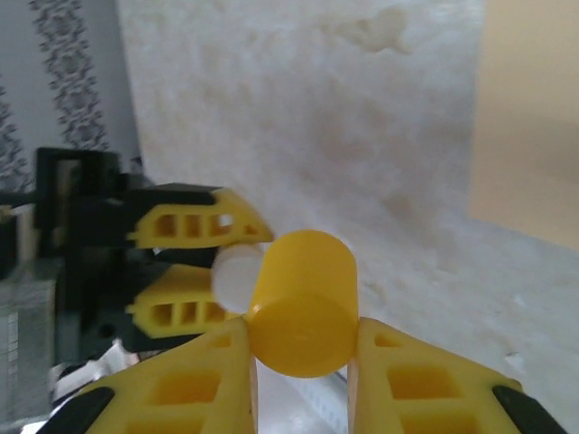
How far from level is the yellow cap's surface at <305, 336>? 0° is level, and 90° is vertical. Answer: 47 degrees.
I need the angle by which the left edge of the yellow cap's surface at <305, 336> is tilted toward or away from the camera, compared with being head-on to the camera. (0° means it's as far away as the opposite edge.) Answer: Away by 5 degrees.
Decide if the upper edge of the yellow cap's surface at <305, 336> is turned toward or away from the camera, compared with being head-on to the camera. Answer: Toward.
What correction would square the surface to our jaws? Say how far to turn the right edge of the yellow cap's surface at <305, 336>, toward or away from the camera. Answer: Turn it away from the camera by 5 degrees.
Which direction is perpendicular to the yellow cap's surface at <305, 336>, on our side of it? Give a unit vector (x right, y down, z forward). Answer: [-0.10, 0.34, -0.93]
